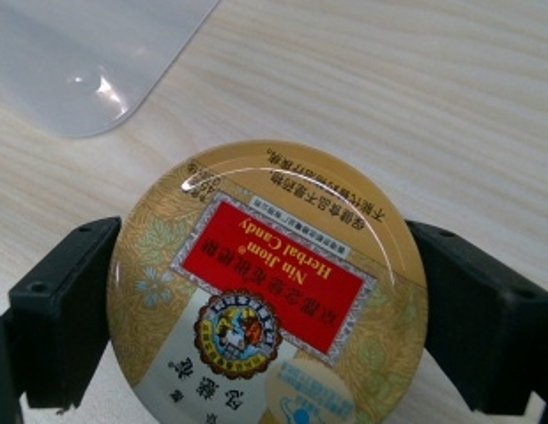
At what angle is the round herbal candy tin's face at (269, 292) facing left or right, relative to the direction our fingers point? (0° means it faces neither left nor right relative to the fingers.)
3° left
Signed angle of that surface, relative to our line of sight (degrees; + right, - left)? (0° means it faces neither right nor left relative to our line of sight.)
5
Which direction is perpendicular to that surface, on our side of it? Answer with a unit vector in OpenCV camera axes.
[0.10, -0.18, -0.98]
